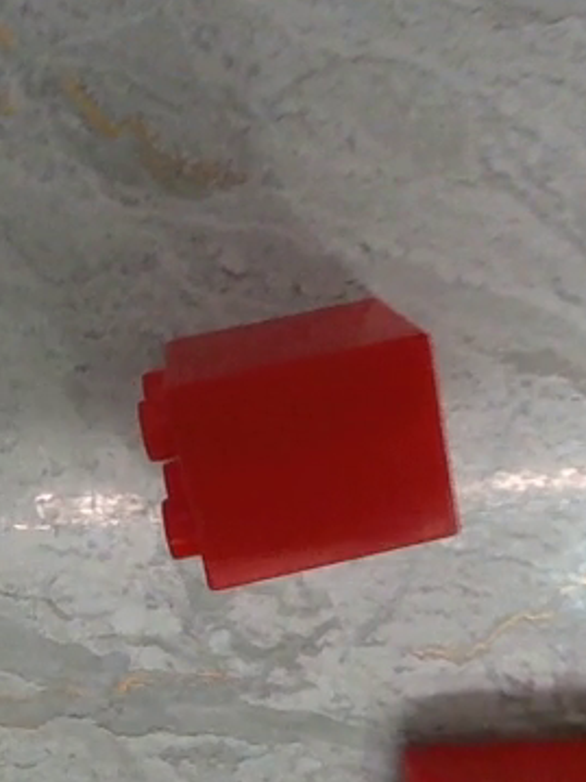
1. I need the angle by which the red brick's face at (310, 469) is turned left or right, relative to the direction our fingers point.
right by 8°
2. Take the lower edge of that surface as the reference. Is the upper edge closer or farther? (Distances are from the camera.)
closer
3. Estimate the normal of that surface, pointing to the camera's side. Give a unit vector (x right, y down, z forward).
[0.13, 0.26, -0.96]
